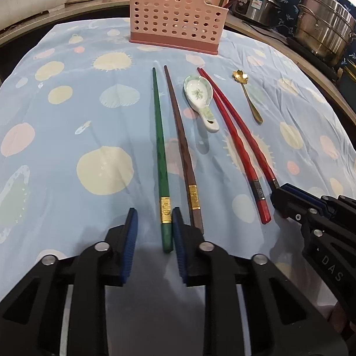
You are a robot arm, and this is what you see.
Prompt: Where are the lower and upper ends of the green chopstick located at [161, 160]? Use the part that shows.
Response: [168, 253] and [153, 67]

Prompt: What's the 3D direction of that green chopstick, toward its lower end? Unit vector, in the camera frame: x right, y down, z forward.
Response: (0.11, 0.87, -0.47)

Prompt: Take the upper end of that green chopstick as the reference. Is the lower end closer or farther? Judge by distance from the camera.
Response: Closer.

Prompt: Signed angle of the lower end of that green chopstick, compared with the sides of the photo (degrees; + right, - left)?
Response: 5

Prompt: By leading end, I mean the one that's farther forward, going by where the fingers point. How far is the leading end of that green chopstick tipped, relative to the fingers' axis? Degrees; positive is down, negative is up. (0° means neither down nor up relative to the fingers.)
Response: -42

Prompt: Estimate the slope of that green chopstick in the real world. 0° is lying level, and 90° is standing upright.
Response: 1°.

